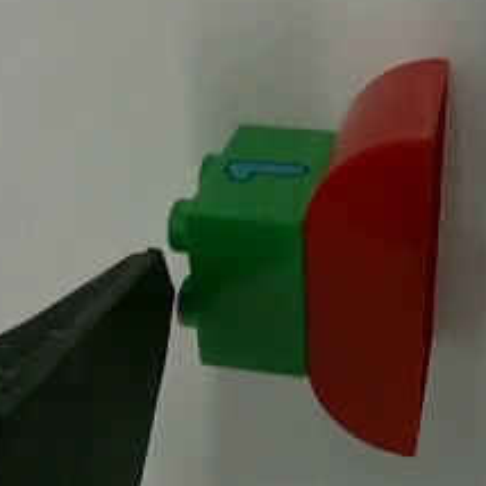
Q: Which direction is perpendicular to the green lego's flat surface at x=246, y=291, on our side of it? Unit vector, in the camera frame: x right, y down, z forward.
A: x=-0.34, y=0.52, z=-0.78
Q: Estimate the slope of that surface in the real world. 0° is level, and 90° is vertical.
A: 3 degrees
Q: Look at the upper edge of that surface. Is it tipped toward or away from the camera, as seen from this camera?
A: toward
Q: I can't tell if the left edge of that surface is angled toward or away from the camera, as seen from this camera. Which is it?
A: away
